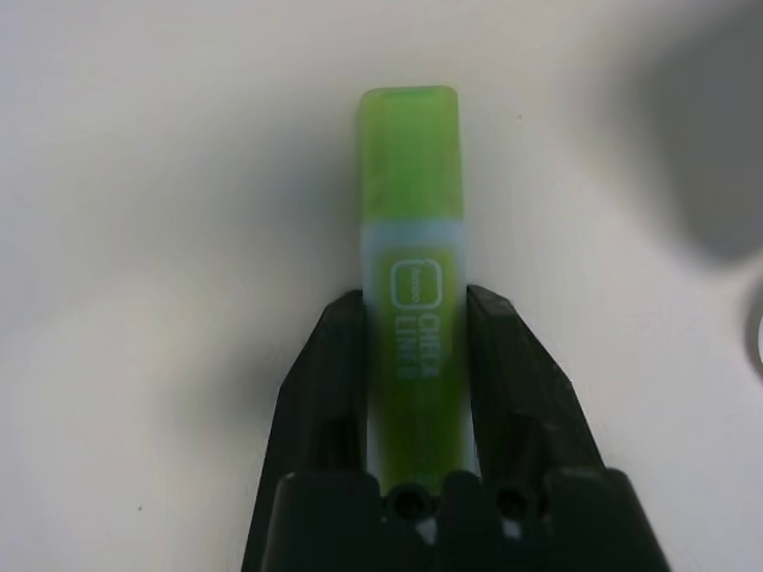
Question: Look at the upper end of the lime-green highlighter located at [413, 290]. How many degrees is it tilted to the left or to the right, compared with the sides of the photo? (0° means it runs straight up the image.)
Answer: 1° left

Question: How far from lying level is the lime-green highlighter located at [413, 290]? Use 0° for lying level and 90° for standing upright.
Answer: 0°

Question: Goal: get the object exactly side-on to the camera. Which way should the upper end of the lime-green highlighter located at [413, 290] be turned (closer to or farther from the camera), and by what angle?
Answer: turn it 7° closer to the camera

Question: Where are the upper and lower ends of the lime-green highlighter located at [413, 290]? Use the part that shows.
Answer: [407, 88] and [418, 493]

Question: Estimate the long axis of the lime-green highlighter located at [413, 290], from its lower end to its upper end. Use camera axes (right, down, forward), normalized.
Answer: (-0.02, -0.99, 0.11)

